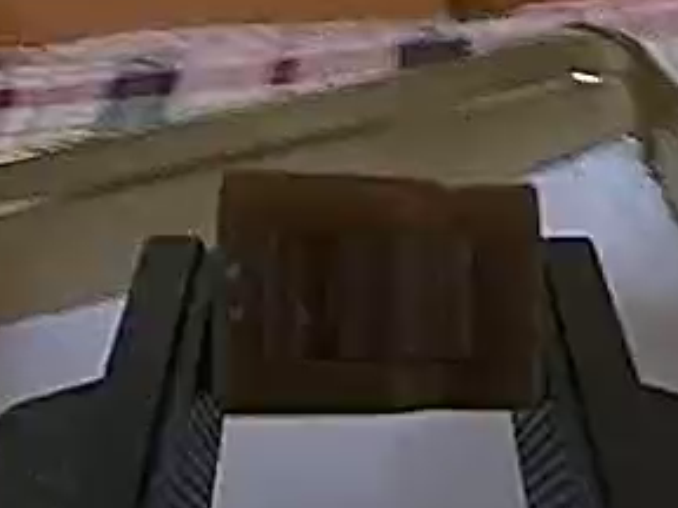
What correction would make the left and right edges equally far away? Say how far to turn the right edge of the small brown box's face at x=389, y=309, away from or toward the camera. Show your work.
Normal (right, down, forward): [0.05, -0.01, -1.00]
Result: Turn it toward the camera by 5 degrees
